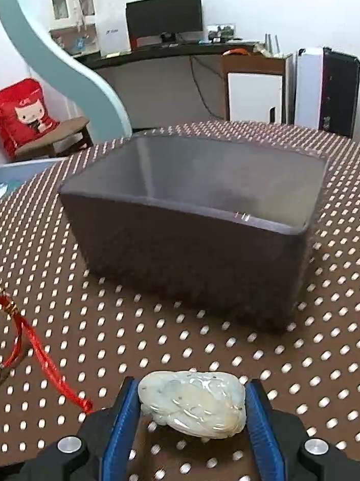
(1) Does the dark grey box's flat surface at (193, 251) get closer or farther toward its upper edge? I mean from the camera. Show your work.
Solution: Normal (right, down, forward): x=-0.47, y=0.58, z=-0.67
Result: Closer
